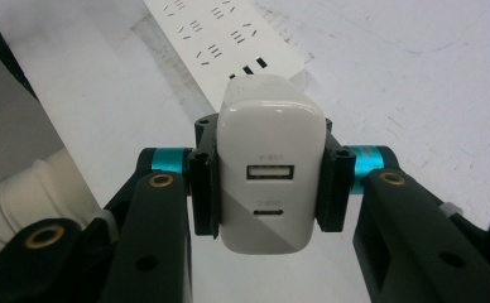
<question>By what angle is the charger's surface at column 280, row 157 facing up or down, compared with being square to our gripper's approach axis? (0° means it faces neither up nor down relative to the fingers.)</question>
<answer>Down by 4°</answer>
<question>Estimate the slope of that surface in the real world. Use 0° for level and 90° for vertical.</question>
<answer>46°</answer>
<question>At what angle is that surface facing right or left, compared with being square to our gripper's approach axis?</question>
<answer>Left by 1°</answer>
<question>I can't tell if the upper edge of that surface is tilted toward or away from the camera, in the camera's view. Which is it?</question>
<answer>Toward the camera</answer>
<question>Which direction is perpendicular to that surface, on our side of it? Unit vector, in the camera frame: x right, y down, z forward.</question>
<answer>(0.02, 0.38, -0.92)</answer>
